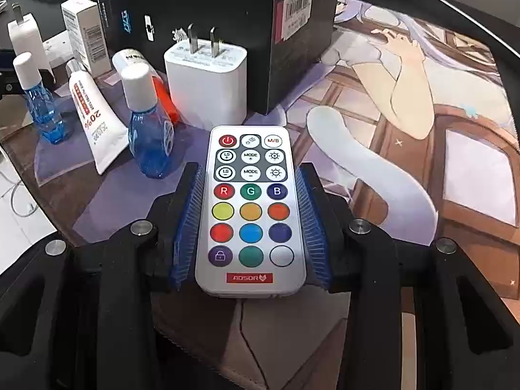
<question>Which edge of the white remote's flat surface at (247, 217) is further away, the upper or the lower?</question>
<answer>Upper.</answer>
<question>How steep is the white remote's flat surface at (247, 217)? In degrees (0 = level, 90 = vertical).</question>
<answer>1 degree.</answer>
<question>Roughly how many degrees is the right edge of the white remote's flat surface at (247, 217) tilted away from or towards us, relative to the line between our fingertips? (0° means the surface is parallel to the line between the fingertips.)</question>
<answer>0 degrees.</answer>
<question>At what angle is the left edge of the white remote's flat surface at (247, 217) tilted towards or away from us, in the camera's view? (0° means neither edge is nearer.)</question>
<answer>0 degrees.</answer>
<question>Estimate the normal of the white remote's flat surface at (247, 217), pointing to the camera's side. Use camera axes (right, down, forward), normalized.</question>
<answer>[0.03, -0.53, -0.85]</answer>
